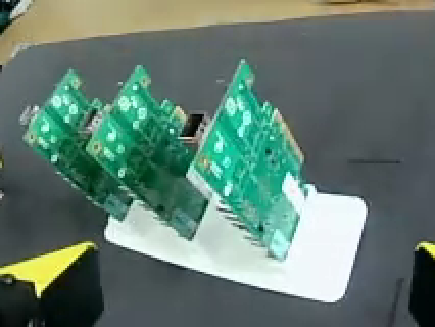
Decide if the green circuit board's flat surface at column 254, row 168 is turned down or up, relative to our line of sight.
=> down
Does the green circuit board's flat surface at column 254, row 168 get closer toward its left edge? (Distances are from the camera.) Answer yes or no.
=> yes
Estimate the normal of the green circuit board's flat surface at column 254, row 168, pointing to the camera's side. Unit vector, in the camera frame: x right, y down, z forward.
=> x=0.81, y=0.09, z=-0.58
